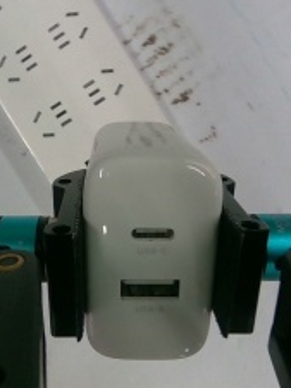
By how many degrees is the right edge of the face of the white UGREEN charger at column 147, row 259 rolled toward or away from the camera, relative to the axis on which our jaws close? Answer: toward by 1°
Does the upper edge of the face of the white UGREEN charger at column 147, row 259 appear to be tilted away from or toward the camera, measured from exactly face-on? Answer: toward
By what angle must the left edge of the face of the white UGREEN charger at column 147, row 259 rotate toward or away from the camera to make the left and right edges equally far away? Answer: turn it away from the camera by 7°
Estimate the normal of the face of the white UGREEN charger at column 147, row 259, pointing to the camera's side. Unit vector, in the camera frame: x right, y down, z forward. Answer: [0.11, 0.28, -0.95]
